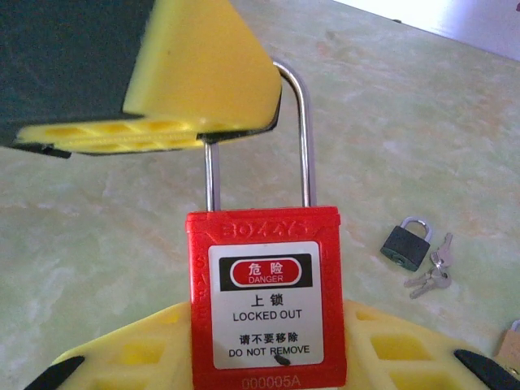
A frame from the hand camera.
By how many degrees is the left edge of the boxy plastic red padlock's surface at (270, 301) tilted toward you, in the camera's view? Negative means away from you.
4
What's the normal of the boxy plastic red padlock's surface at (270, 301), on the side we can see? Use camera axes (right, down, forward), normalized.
[0.04, -0.05, -1.00]
